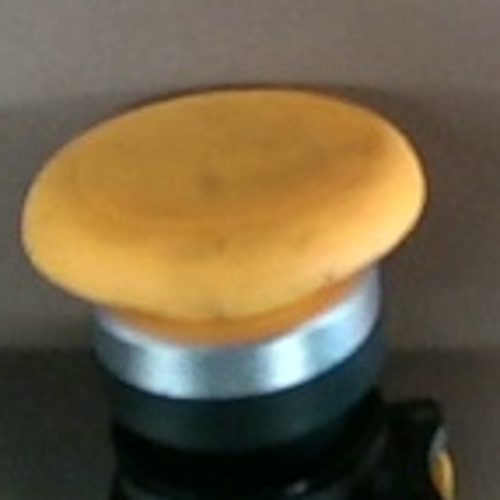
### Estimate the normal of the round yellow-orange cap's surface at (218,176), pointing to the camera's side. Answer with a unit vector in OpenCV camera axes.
x=-0.09, y=-0.83, z=-0.55

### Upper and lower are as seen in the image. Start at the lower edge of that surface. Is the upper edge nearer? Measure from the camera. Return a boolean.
false

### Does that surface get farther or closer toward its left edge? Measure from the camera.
farther

